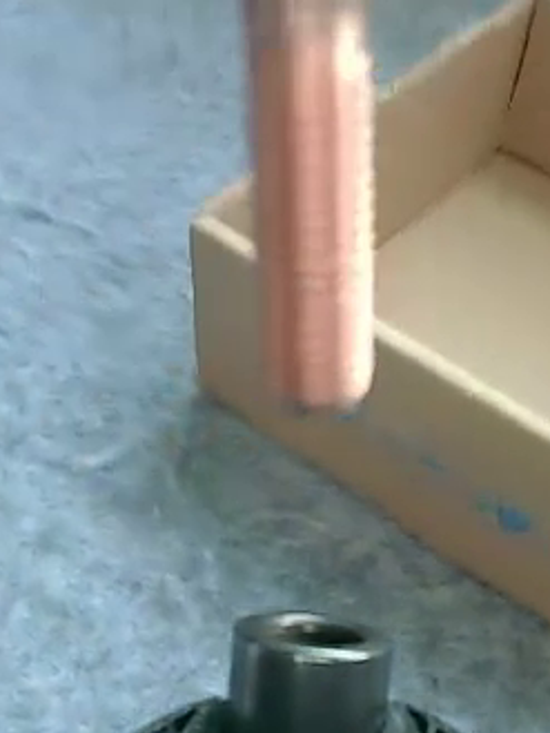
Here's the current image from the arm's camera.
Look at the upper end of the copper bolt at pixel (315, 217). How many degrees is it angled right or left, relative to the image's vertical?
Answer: 2 degrees left.
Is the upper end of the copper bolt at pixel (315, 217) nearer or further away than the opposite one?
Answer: Nearer.
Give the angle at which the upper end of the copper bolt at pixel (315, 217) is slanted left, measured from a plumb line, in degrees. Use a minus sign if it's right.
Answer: 7
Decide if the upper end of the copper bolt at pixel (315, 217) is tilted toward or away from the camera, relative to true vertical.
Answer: Away from the camera.
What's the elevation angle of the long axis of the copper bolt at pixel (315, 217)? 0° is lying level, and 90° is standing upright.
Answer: 64 degrees.
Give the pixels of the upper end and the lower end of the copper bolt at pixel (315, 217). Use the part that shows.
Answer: (308, 0) and (322, 409)
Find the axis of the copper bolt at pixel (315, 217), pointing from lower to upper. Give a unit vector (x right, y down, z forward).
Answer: [-0.05, -0.94, -0.33]
